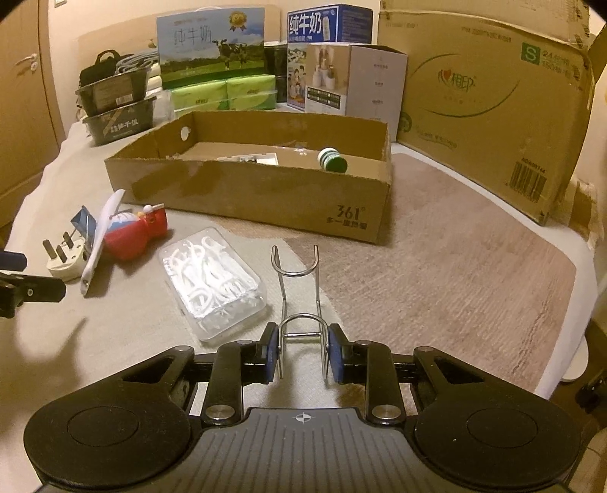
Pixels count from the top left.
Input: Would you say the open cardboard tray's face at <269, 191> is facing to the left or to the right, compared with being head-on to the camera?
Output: To the left.
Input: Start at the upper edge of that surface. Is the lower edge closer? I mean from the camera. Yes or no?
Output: No.
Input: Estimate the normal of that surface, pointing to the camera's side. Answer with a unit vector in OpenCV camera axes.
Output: [-0.25, 0.63, -0.73]
